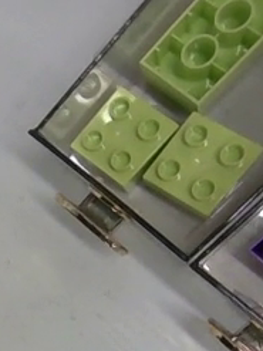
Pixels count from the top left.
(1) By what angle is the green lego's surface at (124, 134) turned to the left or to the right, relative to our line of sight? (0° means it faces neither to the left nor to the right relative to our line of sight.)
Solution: 8 degrees left
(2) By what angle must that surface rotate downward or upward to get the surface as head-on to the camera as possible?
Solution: turn it 13 degrees down
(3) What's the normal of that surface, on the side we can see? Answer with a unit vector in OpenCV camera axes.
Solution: x=-0.11, y=-0.16, z=-0.98
